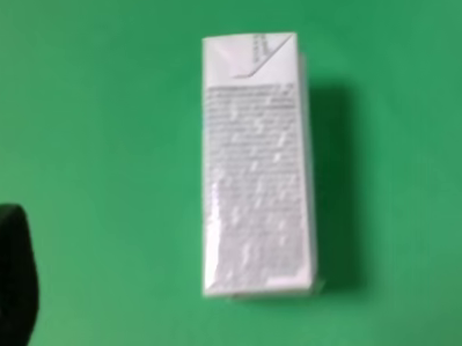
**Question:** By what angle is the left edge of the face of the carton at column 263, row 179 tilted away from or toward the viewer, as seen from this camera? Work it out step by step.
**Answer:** Normal (right, down, forward): x=-0.10, y=-0.17, z=-0.98
Result: Away by 3 deg.

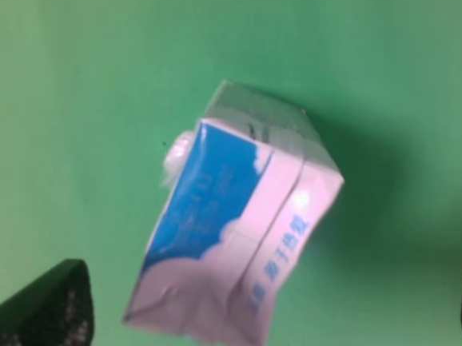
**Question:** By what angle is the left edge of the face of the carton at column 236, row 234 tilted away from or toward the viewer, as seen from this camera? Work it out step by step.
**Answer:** Normal (right, down, forward): x=-0.07, y=0.31, z=-0.95
Result: Away by 4 deg.

